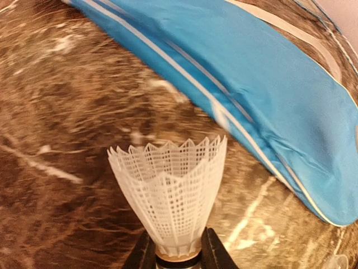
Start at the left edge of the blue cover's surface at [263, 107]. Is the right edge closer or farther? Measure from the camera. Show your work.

Normal (right, down, forward): (0.30, -0.27, -0.92)
Result: Farther.

